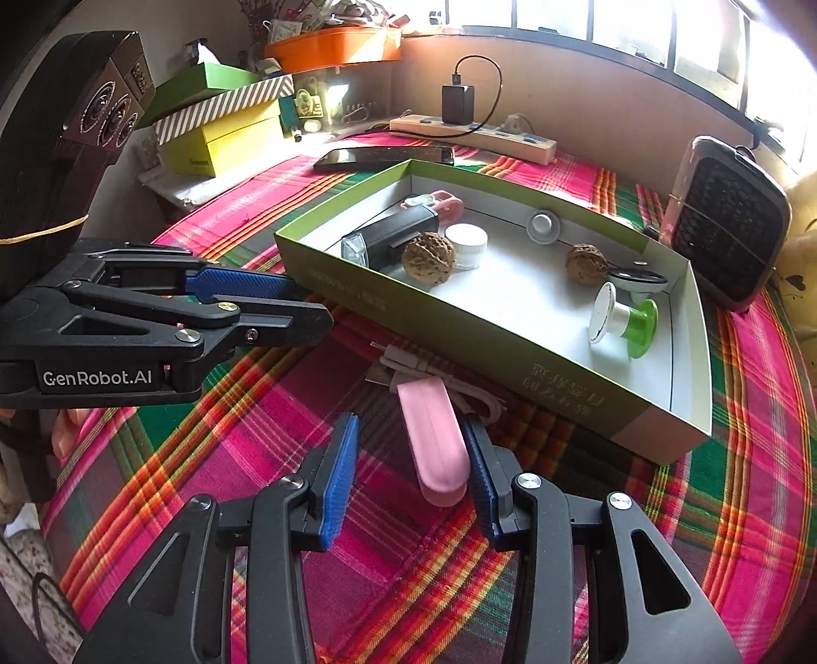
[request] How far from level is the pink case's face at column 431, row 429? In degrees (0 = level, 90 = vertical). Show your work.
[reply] Normal (right, down, forward): x=-0.10, y=-0.70, z=-0.71
Up: x=-0.02, y=-0.65, z=-0.76
Result: 6°
